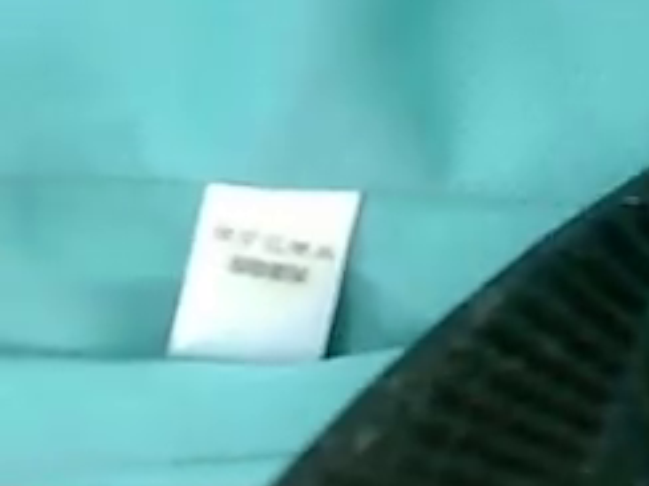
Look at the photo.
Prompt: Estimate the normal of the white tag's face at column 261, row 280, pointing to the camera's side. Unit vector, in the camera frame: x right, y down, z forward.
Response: [-0.31, 0.38, -0.87]

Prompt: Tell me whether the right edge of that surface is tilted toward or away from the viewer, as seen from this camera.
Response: toward the viewer

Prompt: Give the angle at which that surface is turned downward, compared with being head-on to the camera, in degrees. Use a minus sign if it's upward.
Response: 26

